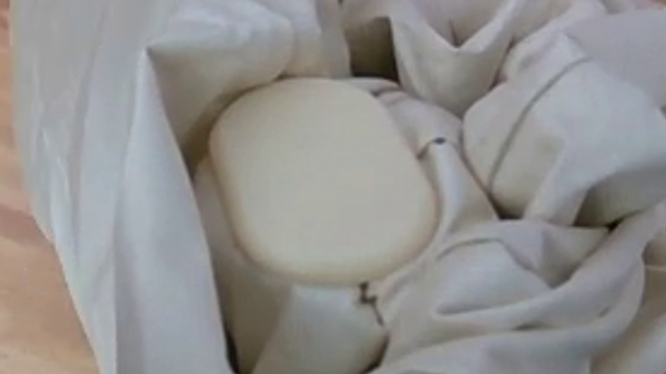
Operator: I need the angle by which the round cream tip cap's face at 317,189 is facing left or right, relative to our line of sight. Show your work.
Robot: Normal (right, down, forward): (-0.08, -0.45, -0.89)
Result: left by 6°
